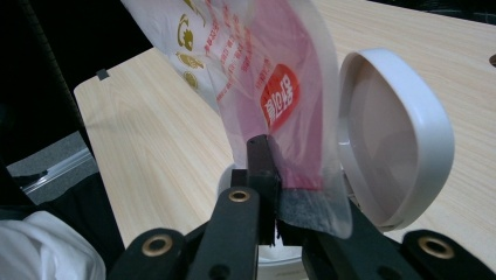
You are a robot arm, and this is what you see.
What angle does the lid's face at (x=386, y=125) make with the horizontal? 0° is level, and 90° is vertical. 89°.
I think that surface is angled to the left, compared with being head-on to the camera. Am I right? Yes.
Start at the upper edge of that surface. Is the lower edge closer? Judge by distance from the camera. No.
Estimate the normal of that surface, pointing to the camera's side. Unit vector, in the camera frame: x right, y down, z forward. (-0.98, 0.18, 0.08)
